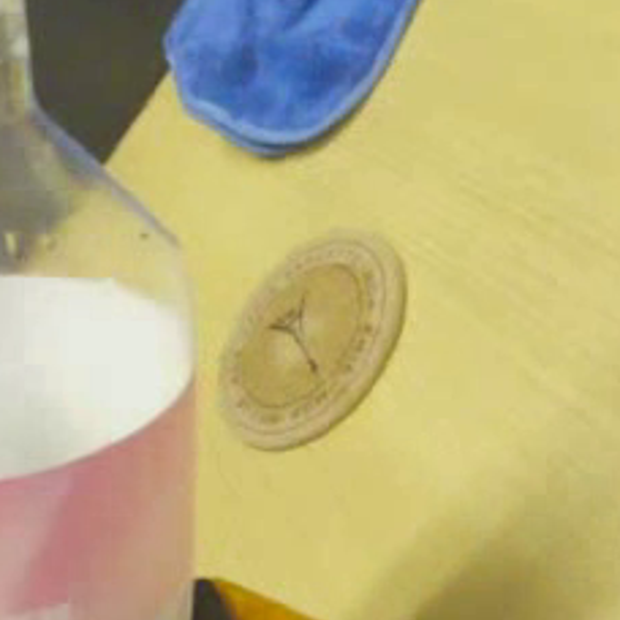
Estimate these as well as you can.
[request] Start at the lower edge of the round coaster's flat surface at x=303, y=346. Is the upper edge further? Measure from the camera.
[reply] Yes
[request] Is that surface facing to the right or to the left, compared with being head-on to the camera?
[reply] Left
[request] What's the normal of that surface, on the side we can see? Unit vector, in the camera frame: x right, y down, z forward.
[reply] x=-0.70, y=-0.42, z=-0.58
